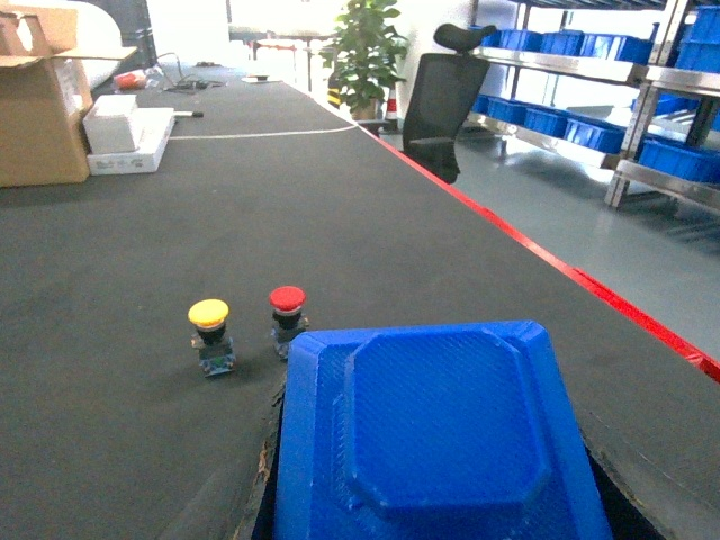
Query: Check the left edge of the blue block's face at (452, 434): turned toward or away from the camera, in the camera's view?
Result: toward
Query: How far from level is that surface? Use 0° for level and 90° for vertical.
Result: 29 degrees
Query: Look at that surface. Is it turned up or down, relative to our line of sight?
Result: up
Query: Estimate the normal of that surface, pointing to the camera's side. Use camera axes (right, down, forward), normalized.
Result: x=0.09, y=-0.52, z=-0.85
